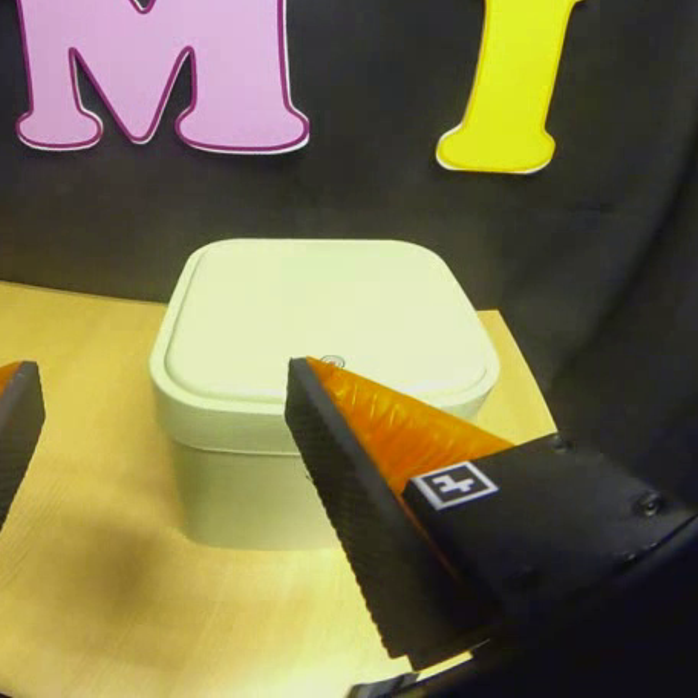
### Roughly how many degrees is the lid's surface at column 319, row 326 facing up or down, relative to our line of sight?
Up by 50 degrees

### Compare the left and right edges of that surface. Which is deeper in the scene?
The right edge

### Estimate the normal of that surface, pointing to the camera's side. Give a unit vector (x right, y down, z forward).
(0.15, -0.73, -0.67)

